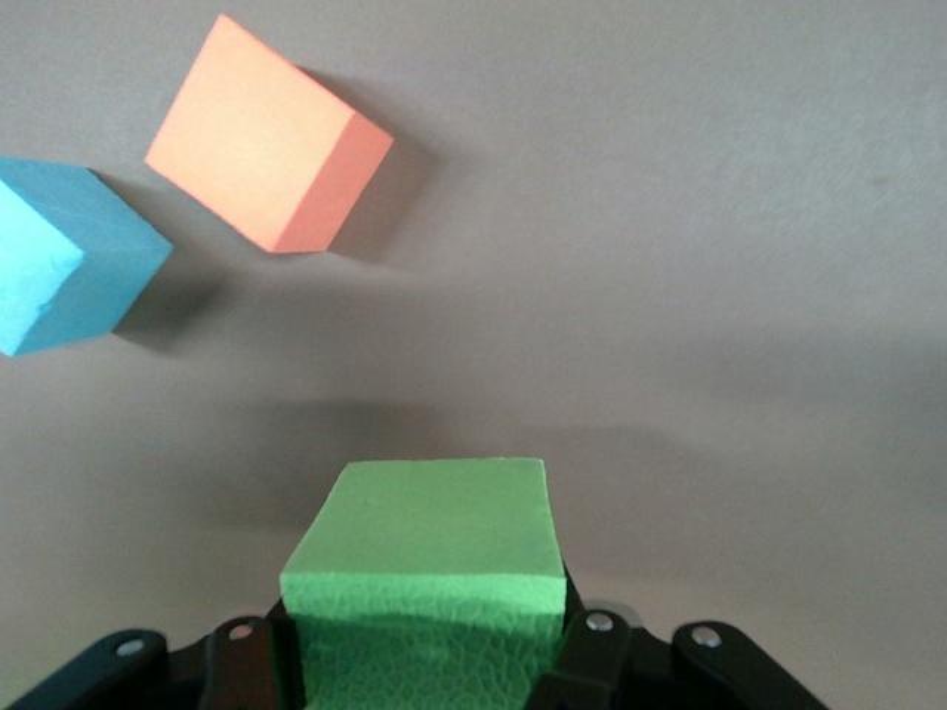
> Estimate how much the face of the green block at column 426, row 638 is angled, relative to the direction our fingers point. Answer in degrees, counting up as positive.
-4
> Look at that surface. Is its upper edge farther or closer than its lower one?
closer
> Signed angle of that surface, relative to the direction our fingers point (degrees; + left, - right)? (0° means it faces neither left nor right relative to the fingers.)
6
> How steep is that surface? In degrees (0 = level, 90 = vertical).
2 degrees
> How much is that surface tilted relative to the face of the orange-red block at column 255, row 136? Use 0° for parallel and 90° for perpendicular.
6 degrees
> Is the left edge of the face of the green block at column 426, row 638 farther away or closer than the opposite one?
farther away
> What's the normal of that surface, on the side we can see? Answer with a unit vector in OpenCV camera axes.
[-0.10, 0.18, -0.98]
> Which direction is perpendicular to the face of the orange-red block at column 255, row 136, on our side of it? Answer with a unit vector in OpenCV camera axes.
[-0.01, 0.23, -0.97]
